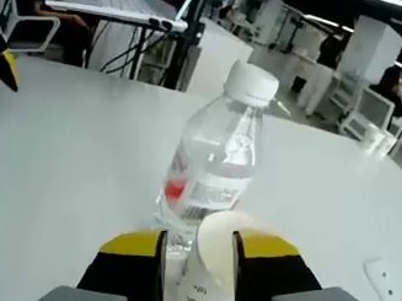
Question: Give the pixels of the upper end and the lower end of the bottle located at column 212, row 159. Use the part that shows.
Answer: column 258, row 67 and column 162, row 249

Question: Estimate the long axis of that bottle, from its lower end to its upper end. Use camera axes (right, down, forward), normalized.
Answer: (0.42, -0.84, -0.35)

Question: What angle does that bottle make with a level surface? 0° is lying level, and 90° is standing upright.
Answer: 79 degrees

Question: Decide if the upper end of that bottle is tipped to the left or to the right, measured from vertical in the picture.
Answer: right

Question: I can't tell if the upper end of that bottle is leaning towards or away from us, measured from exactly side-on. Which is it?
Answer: towards

